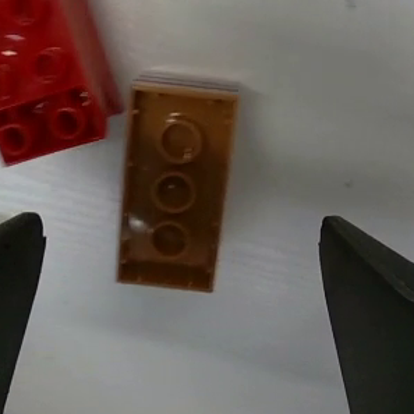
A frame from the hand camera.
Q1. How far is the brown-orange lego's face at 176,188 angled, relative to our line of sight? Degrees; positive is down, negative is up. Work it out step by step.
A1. Normal (right, down, forward): x=0.01, y=0.34, z=-0.94
Result: 18

